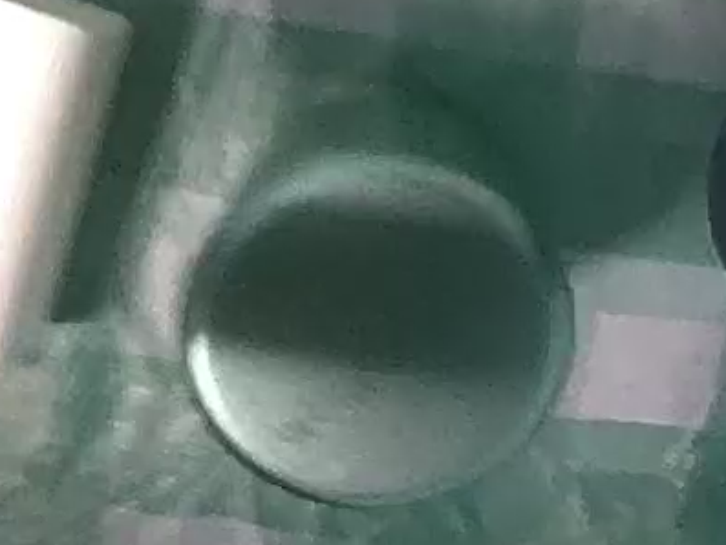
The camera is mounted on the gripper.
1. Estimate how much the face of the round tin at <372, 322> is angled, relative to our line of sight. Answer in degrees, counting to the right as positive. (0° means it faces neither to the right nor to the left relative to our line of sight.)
-1
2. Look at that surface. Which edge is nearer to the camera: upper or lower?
upper
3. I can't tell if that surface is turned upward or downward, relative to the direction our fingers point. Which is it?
up
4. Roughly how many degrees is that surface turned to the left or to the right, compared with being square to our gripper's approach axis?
4° left
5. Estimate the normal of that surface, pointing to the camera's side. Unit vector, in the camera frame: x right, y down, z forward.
(-0.02, 0.25, -0.97)
